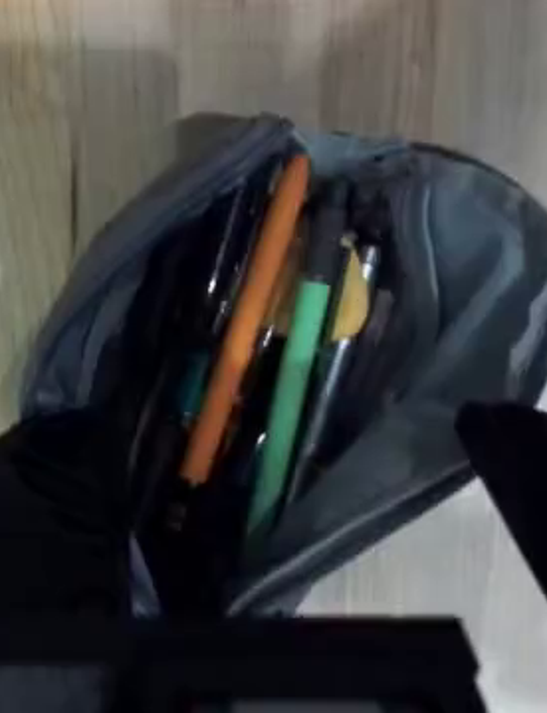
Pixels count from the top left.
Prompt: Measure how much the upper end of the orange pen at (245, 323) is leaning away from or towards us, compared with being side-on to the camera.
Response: towards by 3 degrees

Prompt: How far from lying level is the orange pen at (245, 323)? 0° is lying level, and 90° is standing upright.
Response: 0 degrees

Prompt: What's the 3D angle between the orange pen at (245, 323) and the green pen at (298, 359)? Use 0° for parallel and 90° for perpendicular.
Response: 7 degrees

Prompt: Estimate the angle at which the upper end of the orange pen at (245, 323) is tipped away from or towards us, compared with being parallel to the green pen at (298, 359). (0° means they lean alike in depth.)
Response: away by 3 degrees

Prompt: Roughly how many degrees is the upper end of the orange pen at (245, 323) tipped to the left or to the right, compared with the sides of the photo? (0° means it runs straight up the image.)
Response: right by 19 degrees

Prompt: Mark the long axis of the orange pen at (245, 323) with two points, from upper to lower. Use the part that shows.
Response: (303, 154) and (190, 483)

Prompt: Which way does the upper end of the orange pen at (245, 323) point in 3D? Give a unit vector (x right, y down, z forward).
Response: (0.32, -0.94, -0.08)

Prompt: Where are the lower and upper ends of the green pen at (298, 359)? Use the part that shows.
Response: (257, 534) and (340, 180)

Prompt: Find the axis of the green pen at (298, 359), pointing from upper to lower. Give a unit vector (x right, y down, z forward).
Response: (-0.22, 0.97, 0.13)

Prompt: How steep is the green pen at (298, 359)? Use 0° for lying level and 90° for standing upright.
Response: 0 degrees

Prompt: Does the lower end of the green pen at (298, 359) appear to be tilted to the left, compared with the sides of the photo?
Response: yes

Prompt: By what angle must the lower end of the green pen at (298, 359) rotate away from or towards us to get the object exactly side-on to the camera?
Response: turn it towards us by 8 degrees

